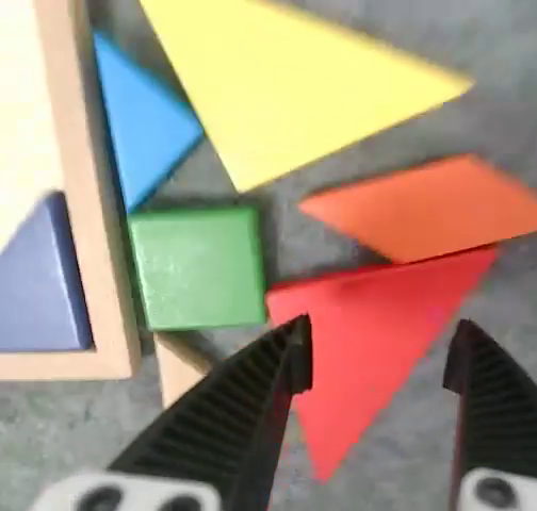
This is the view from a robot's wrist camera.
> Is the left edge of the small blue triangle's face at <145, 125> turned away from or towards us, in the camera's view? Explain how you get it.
Normal (right, down, forward): x=-0.18, y=0.28, z=-0.94
Result: away from us
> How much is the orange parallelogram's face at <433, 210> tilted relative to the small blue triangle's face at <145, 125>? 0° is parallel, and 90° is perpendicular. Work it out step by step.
Normal (right, down, forward): x=-0.19, y=0.26, z=-0.95
Other normal: x=-0.18, y=0.28, z=-0.94
Result: 1°
